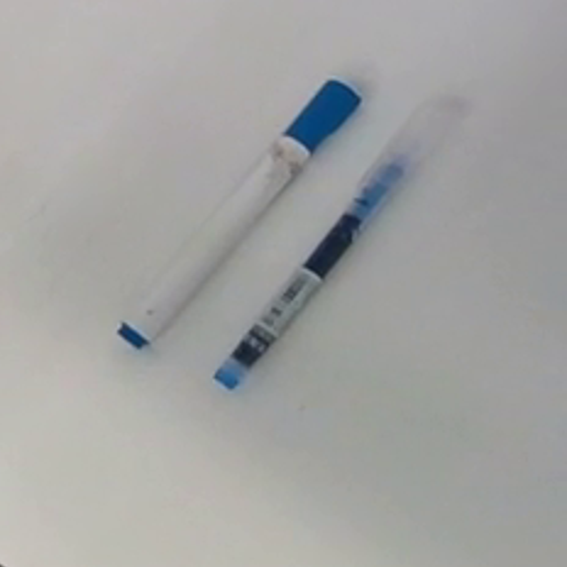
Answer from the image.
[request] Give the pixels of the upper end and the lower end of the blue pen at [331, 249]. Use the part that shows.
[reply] [449, 96] and [224, 387]
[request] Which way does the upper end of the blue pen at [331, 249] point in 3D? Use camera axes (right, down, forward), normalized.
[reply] (0.55, -0.80, 0.25)
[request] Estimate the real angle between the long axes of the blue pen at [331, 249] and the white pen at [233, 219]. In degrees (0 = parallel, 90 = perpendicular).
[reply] 7 degrees
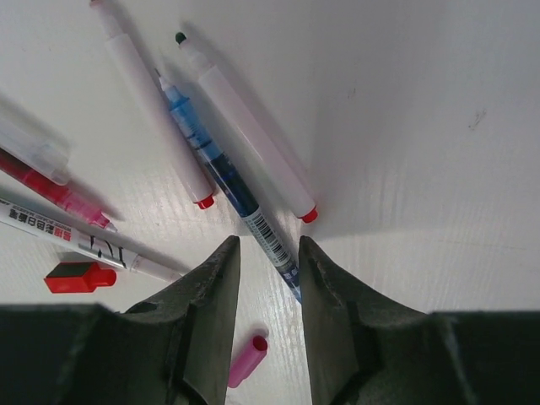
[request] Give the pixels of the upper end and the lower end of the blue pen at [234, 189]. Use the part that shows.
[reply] [156, 73] and [307, 297]
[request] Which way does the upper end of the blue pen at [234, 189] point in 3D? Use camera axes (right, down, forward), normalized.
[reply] (-0.50, -0.79, -0.36)
